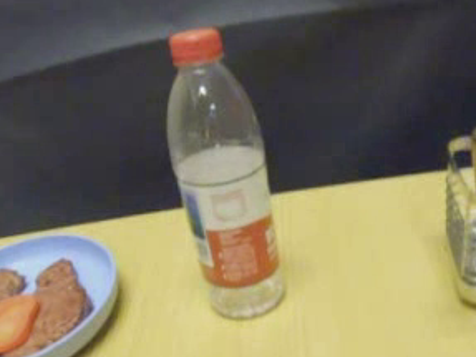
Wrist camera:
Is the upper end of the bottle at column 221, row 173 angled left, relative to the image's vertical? Yes
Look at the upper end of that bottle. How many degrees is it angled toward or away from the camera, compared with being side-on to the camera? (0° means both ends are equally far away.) Toward by 17°
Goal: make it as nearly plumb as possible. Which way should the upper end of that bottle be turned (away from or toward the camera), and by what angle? Turn it toward the camera by 6°
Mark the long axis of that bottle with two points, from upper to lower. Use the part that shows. column 195, row 29 and column 249, row 317
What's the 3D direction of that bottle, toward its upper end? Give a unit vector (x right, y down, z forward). (-0.15, -0.95, -0.28)
